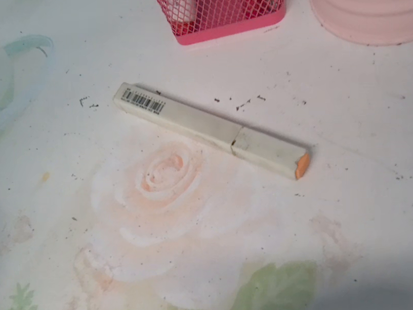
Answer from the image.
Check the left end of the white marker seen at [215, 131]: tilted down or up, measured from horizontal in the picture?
up
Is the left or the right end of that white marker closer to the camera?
the right end
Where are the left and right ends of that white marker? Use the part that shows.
[115, 92] and [307, 167]
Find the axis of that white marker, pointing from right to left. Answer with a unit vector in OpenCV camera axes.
x=-0.78, y=-0.30, z=0.56
